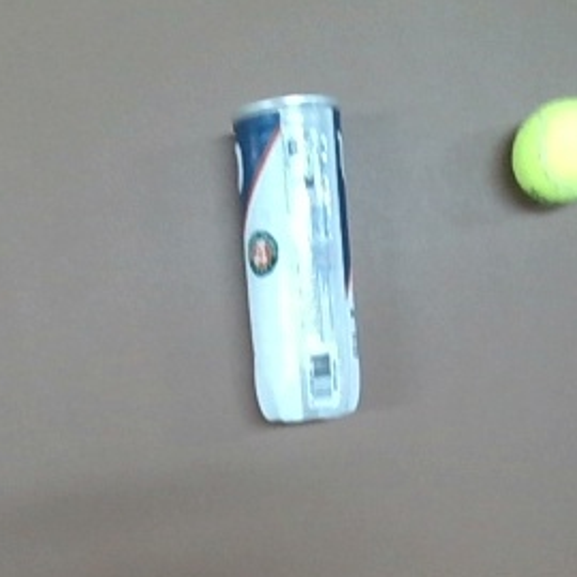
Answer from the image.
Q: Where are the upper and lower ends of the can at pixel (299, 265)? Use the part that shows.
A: (286, 96) and (312, 420)
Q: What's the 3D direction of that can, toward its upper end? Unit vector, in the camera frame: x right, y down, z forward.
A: x=-0.09, y=-1.00, z=0.03
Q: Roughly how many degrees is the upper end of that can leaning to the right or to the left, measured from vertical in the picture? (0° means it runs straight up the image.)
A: To the left by 5 degrees.
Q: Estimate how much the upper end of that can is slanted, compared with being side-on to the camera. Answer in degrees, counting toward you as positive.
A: -3
